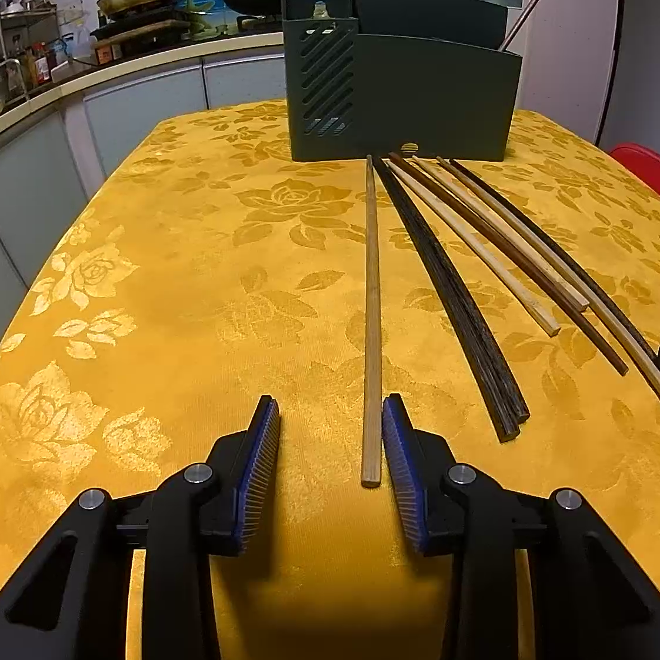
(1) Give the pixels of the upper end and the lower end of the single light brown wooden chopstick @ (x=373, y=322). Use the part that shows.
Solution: (x=369, y=157) and (x=370, y=488)
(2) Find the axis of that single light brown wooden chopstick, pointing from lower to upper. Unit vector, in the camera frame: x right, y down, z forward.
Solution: (0.08, -0.74, 0.67)
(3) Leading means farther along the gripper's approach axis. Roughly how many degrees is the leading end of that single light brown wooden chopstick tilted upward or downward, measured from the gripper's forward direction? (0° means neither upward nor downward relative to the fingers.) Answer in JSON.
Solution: {"direction": "up", "degrees": 31}
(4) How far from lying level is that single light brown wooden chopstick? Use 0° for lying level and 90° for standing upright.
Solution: 1°
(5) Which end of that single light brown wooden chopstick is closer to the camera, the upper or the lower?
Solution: Lower
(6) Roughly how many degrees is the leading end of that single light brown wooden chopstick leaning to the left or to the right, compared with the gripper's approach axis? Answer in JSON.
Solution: {"direction": "right", "degrees": 6}
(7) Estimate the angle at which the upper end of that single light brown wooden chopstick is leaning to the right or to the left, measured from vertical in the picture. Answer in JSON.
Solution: {"direction": "none", "degrees": 0}
